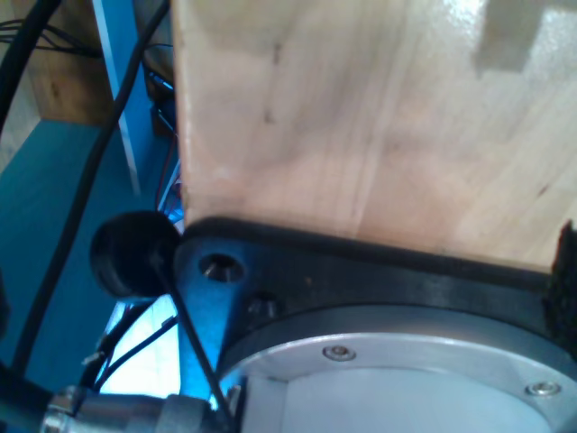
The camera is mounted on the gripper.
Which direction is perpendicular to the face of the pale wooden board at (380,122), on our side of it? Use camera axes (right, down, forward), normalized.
x=-0.13, y=0.69, z=-0.71
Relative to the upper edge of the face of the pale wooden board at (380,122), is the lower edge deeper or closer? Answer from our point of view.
Deeper
